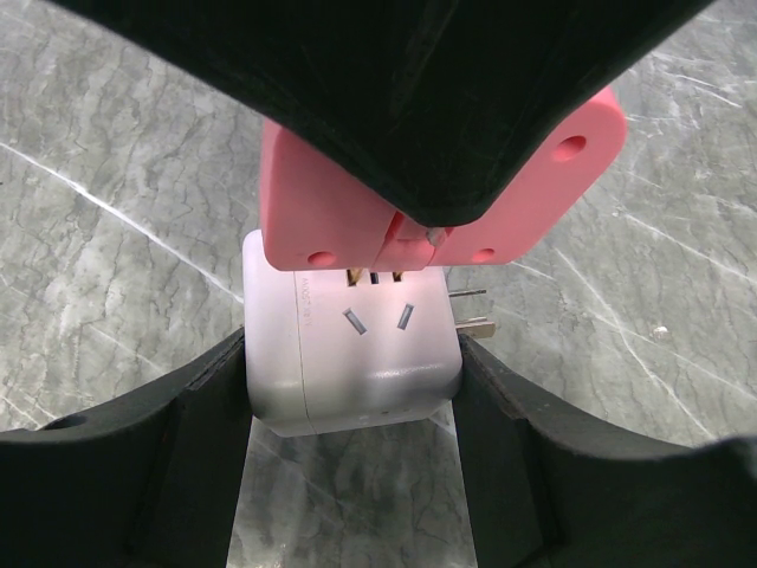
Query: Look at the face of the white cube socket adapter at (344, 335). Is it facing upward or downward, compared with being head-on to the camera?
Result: Up
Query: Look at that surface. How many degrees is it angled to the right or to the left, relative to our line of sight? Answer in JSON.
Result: {"direction": "none", "degrees": 0}
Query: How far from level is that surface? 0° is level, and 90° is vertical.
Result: 2 deg
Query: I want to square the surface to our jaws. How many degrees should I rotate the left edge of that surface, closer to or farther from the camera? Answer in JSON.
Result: {"turn": "farther", "degrees": 4}
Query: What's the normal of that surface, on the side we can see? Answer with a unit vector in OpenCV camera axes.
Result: [0.08, -0.39, -0.92]
